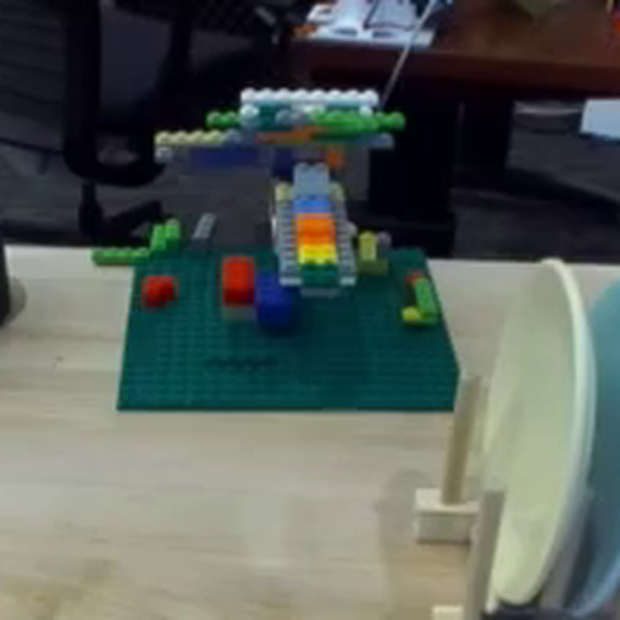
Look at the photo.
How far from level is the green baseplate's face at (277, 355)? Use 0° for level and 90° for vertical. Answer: 1 degree
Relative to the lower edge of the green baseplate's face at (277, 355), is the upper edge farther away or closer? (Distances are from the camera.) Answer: farther away
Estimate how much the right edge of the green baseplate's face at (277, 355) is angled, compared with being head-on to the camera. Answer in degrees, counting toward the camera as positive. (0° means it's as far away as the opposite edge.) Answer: -4
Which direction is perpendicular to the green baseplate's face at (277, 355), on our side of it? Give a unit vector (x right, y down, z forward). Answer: (0.05, -0.87, -0.49)
